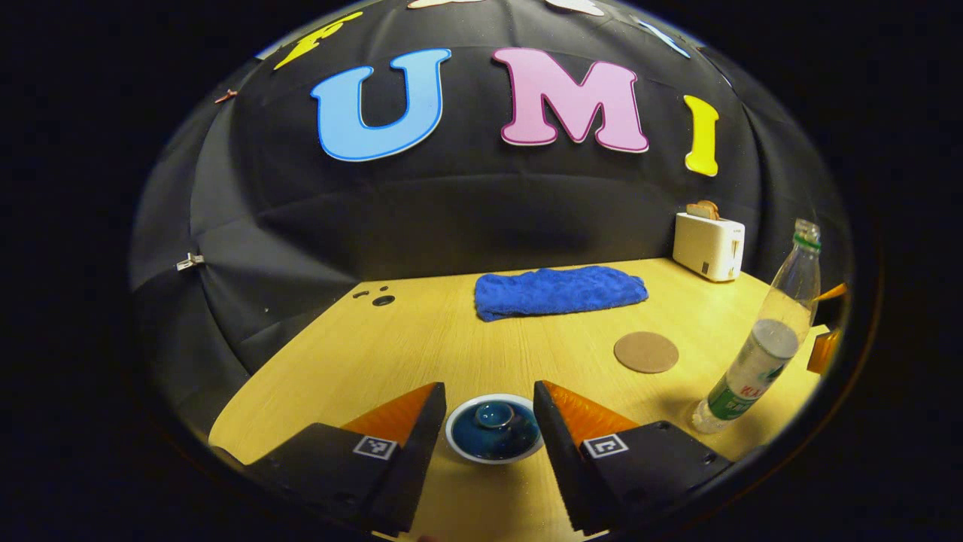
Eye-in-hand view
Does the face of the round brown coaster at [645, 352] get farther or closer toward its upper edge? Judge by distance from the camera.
Farther
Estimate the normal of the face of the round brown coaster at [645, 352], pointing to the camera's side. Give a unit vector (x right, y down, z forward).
(-0.14, -0.92, -0.36)
